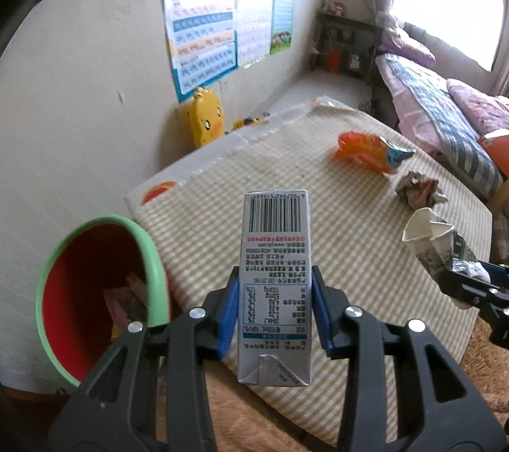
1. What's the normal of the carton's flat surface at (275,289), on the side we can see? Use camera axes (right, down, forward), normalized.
(-0.16, -0.37, -0.91)
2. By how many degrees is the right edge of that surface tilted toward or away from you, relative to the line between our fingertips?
5 deg toward
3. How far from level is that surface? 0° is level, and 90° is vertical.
12 deg
